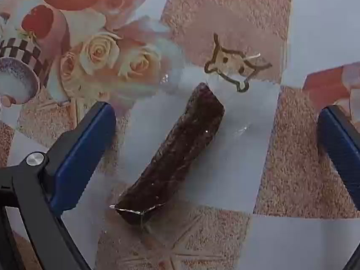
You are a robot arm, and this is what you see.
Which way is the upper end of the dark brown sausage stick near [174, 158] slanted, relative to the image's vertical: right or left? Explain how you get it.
Ends: upper [219, 92]; lower [127, 222]
Result: right
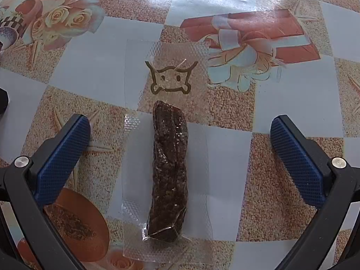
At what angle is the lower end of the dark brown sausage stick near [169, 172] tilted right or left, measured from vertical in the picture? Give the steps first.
Ends: lower [167, 242]; upper [172, 101]
Result: 2 degrees left
